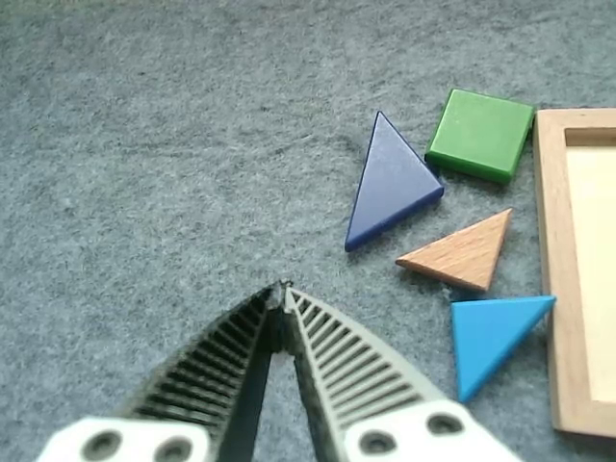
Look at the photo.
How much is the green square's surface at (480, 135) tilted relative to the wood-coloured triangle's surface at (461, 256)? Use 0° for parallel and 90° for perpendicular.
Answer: 0°
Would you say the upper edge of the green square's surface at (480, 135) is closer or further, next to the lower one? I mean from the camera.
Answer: further
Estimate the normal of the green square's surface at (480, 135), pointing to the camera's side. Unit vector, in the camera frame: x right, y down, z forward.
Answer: (-0.19, -0.35, -0.92)
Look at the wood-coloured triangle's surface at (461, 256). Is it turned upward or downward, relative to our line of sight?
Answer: up
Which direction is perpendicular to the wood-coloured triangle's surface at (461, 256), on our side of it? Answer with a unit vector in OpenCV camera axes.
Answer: (-0.19, -0.36, -0.92)
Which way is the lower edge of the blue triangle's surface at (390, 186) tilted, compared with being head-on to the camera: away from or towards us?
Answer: towards
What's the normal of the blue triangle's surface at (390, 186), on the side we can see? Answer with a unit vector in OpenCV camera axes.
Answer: (-0.18, -0.36, -0.91)
